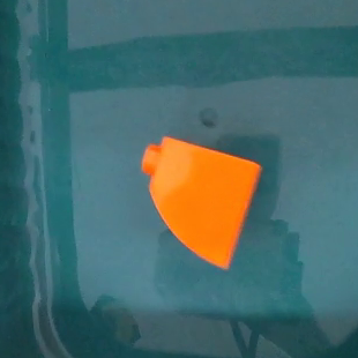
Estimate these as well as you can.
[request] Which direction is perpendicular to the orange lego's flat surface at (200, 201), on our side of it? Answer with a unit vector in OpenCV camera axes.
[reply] (-0.11, 0.02, -0.99)
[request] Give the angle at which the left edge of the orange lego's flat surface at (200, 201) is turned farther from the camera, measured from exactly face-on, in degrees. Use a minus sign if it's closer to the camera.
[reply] 4
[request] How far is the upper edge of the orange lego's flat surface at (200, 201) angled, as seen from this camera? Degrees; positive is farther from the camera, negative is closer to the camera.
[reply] -4
